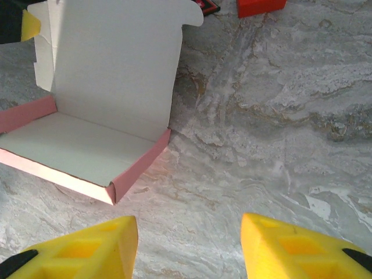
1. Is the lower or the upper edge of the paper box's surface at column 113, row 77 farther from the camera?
the lower edge
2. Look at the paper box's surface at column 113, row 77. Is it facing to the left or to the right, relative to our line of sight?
to the left
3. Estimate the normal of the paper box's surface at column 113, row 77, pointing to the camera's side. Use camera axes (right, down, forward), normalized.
[-0.28, 0.35, -0.89]
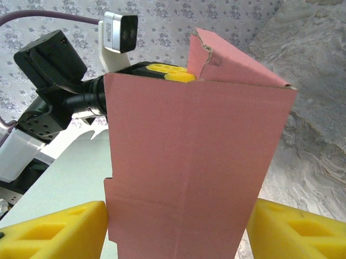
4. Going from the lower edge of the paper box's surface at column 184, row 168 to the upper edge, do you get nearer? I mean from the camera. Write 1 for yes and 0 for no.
1
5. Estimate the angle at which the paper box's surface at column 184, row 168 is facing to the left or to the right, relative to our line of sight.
8 degrees to the left
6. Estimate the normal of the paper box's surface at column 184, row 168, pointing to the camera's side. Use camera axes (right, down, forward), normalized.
[-0.17, 0.37, -0.91]
